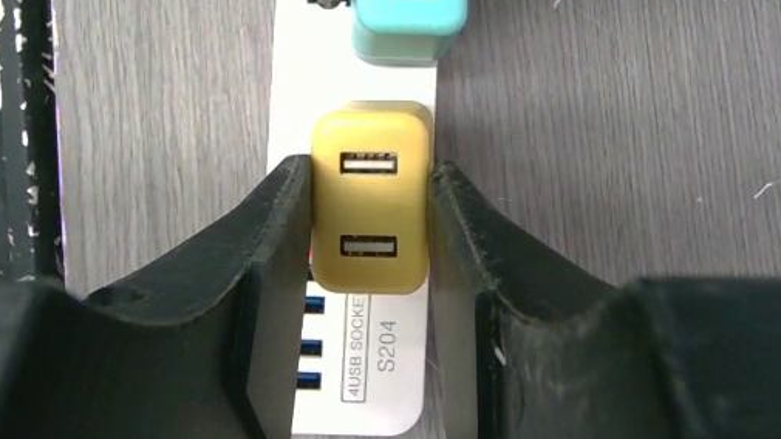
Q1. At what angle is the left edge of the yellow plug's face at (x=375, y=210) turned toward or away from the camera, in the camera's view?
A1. 3 deg away.

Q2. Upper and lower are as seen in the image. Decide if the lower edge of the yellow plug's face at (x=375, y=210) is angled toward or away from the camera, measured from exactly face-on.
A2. Away.

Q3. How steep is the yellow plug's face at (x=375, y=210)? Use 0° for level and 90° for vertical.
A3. 7 deg.

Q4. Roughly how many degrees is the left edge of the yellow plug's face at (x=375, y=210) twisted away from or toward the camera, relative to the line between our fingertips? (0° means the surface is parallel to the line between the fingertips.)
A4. 3 deg away.

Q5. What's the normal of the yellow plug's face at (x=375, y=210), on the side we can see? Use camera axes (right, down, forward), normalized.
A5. [-0.03, 0.24, -0.97]

